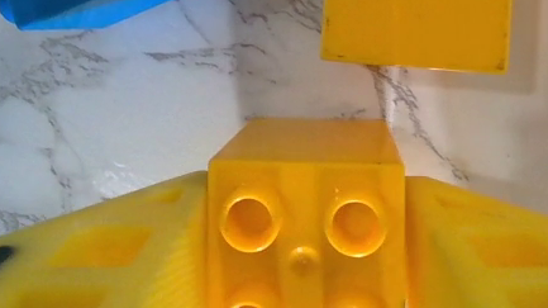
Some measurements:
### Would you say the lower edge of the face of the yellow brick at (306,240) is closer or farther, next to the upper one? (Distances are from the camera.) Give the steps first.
Normal (right, down, forward): x=-0.13, y=0.20, z=-0.97
Result: farther

